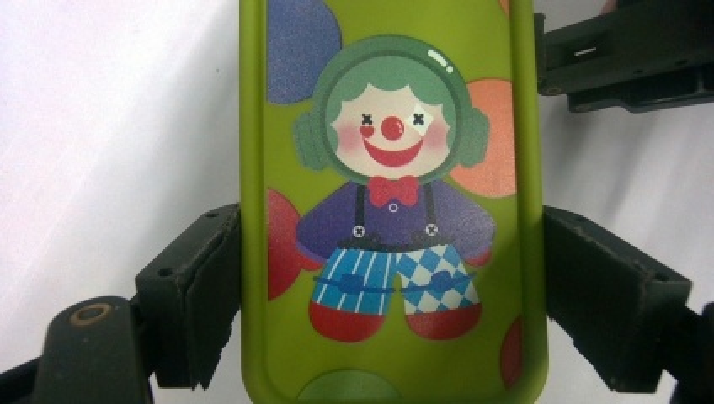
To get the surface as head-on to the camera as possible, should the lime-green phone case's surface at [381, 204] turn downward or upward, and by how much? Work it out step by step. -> Normal (right, down, forward): [0.03, -0.04, -1.00]
Result: Turn it 2° downward
